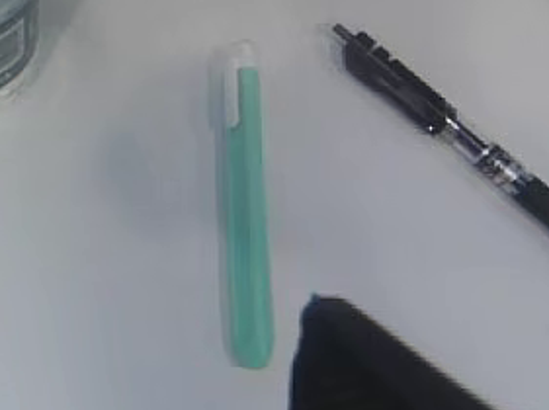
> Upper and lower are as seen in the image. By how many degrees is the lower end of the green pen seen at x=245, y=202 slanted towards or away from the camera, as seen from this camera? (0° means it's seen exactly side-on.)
15° towards the camera.
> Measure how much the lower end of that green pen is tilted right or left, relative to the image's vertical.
3° right.
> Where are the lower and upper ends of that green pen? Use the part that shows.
x=253, y=368 and x=238, y=42
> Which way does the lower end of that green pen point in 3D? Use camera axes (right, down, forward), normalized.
(0.04, 0.97, -0.26)
